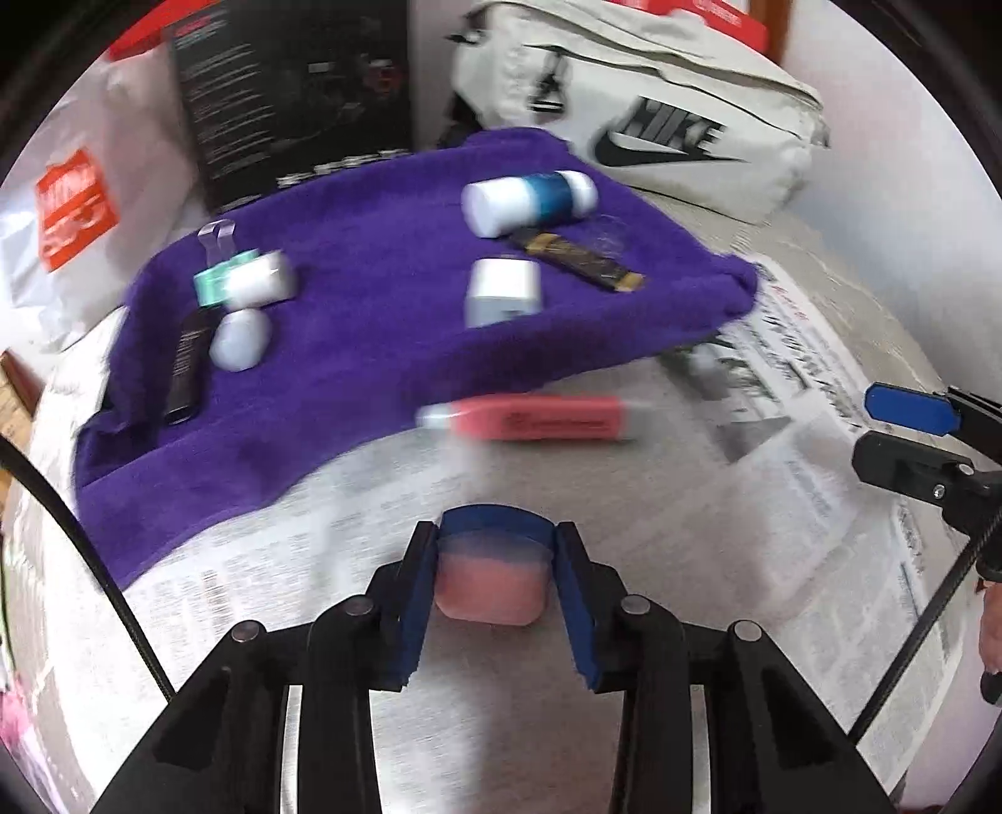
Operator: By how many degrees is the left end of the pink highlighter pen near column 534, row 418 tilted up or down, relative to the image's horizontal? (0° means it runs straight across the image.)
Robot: Up by 1 deg
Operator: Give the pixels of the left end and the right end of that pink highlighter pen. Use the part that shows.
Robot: column 418, row 417 and column 650, row 421
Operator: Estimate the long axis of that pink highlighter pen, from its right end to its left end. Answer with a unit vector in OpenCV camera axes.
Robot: x=-1.00, y=-0.01, z=-0.03
